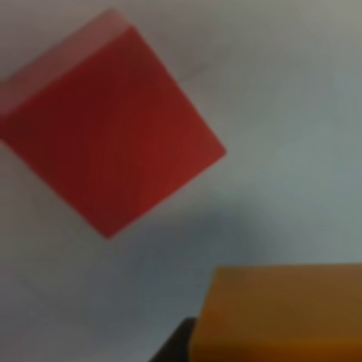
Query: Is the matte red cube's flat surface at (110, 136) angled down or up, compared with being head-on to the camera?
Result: down
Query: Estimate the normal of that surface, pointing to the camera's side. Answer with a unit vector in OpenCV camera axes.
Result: x=0.19, y=0.38, z=-0.91
